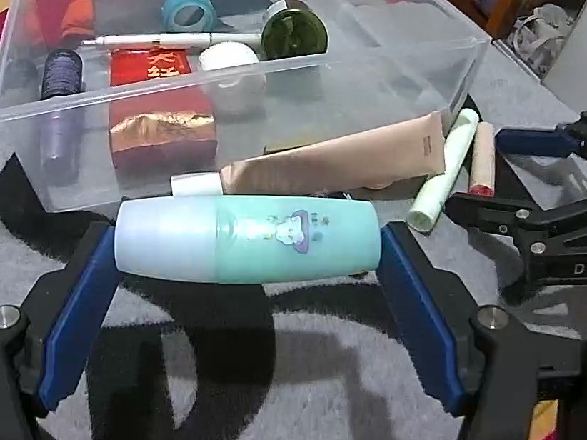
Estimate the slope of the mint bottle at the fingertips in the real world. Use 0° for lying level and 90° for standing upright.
3 degrees

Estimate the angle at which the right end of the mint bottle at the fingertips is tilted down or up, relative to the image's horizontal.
1 degree up

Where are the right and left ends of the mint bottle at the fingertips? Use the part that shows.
(380,234) and (113,239)

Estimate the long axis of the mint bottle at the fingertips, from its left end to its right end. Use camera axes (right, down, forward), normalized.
[0.99, -0.03, 0.14]

